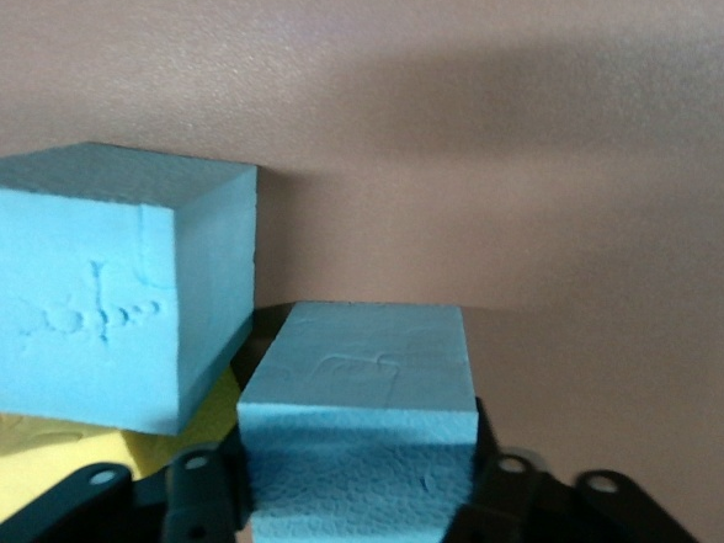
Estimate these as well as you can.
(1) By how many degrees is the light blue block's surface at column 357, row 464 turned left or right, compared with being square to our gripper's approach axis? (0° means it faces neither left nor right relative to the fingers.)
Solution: left by 1°
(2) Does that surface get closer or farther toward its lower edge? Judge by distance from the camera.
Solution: farther
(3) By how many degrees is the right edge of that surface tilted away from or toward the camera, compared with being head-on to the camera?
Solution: toward by 6°
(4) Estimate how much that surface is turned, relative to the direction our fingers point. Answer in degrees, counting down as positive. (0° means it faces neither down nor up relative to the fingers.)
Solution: 10
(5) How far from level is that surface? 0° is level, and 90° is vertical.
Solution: 4°
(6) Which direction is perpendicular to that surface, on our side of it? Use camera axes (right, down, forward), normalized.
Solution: [-0.09, 0.30, -0.95]
